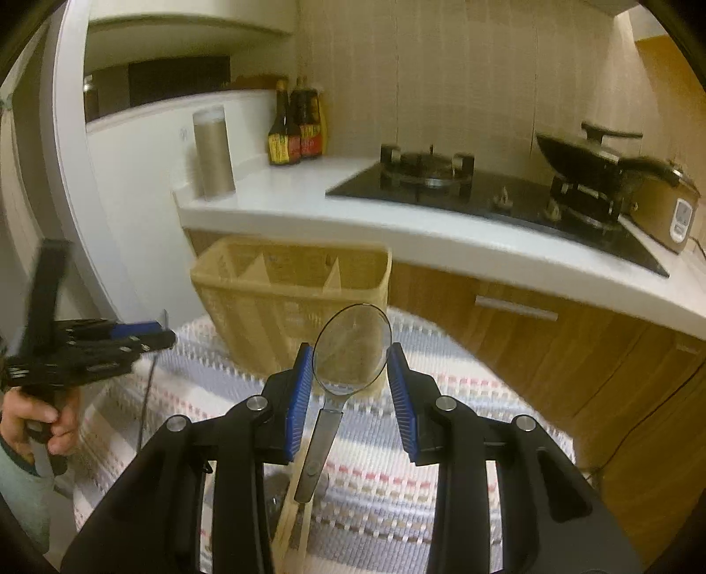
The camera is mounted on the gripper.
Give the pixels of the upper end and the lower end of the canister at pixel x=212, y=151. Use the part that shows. x=208, y=107 and x=219, y=196
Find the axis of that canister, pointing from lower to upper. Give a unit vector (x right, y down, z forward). x=0.01, y=-0.80, z=-0.60
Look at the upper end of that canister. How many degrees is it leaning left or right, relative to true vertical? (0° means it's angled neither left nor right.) 5° right.
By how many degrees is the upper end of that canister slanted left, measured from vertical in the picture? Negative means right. 7
